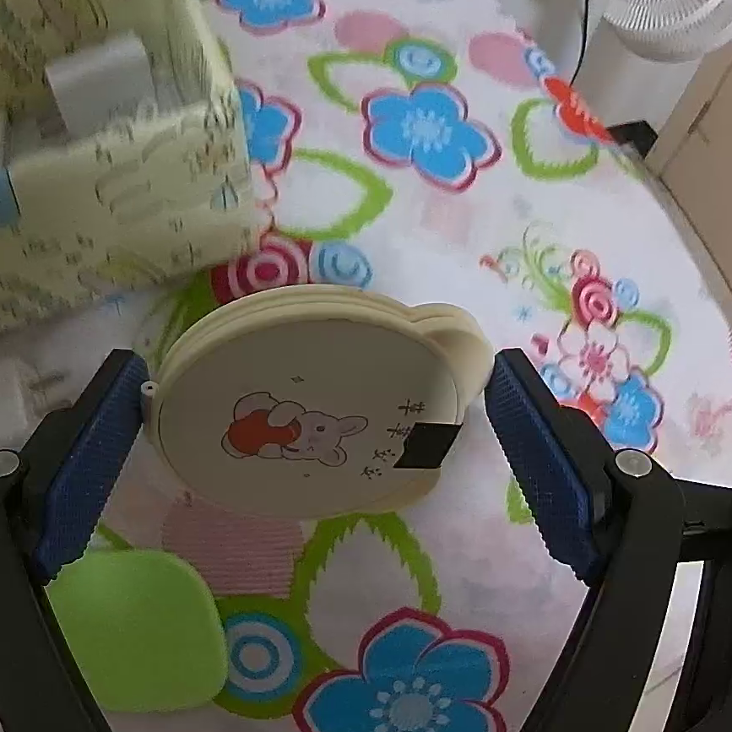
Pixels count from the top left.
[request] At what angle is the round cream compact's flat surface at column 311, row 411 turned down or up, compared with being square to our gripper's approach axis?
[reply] 5° down.
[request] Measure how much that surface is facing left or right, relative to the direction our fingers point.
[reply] 5° right.
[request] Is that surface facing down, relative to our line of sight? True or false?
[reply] True.
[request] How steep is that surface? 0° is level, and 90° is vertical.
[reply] 54°.
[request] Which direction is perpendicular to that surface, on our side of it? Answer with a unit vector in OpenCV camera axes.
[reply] x=0.17, y=0.58, z=-0.79
